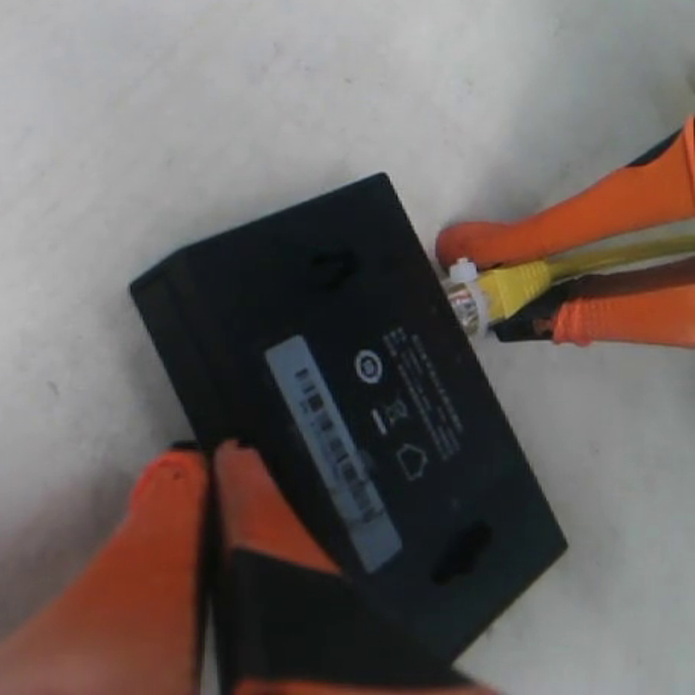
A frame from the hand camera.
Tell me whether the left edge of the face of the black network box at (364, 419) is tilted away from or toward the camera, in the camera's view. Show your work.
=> Normal (right, down, forward): [0.64, -0.19, -0.75]
Result: Toward
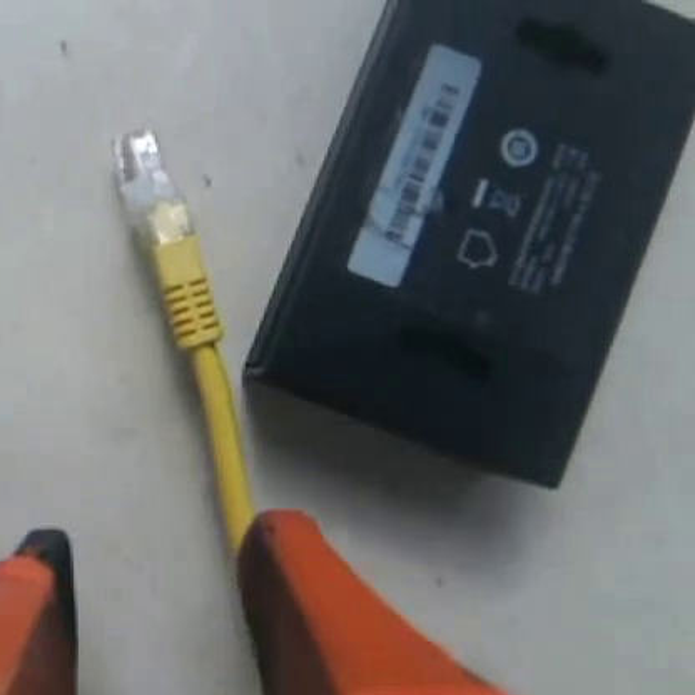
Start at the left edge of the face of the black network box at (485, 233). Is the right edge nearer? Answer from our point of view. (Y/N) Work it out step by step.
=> Normal (right, down, forward): [0.27, -0.07, -0.96]
Result: N
